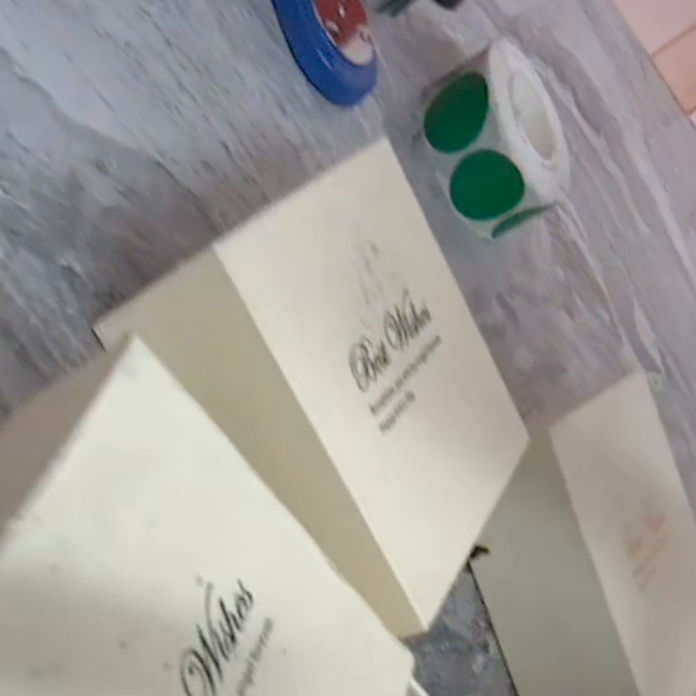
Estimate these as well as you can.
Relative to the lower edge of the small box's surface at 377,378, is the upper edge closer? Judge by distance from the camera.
No.
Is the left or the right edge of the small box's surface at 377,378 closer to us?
Left.
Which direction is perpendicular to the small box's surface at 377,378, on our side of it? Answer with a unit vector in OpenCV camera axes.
x=0.76, y=-0.35, z=-0.54
